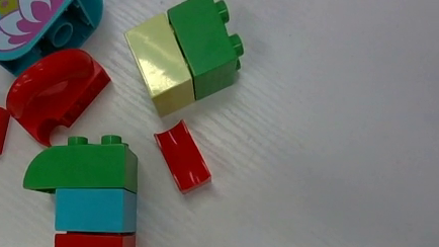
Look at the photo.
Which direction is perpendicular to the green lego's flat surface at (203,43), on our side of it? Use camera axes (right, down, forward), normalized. x=0.02, y=-0.24, z=-0.97
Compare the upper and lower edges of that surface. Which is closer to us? Lower
